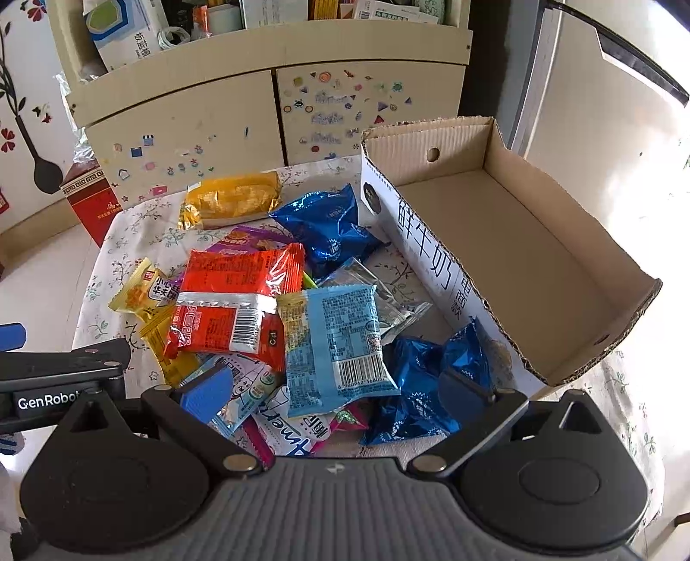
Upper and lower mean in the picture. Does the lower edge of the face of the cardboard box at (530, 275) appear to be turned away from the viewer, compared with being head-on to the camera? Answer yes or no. No
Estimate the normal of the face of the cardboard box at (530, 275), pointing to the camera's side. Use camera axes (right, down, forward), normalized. (-0.04, -0.61, -0.79)
